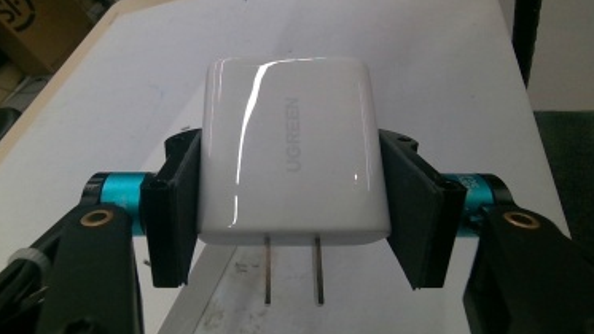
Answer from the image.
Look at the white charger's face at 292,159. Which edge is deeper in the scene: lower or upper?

Upper

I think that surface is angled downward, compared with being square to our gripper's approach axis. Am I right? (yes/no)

No

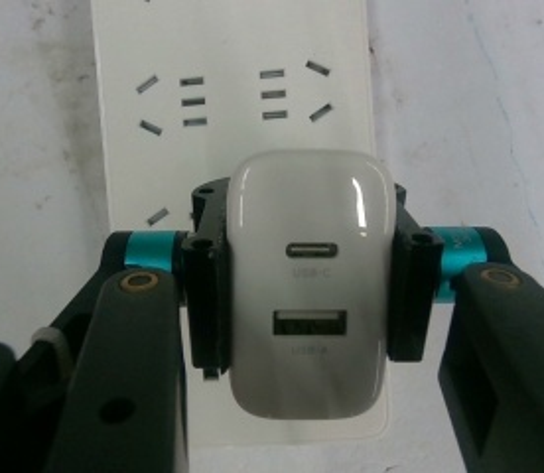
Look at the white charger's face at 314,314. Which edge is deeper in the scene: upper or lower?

Lower

